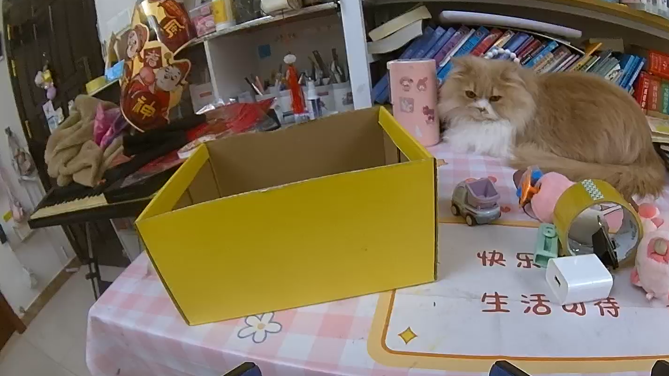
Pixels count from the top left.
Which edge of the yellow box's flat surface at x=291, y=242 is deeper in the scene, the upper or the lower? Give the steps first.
Normal (right, down, forward): [0.07, 0.41, -0.91]
Result: Lower

